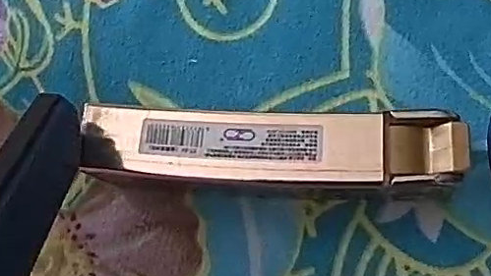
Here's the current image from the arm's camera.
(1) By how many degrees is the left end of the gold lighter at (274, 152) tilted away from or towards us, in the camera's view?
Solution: 5 degrees away
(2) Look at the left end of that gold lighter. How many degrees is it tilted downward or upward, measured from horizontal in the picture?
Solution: 3 degrees up
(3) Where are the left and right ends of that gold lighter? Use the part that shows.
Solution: (80, 135) and (469, 153)
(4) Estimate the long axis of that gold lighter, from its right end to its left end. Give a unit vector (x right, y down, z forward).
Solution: x=-0.99, y=-0.05, z=0.12
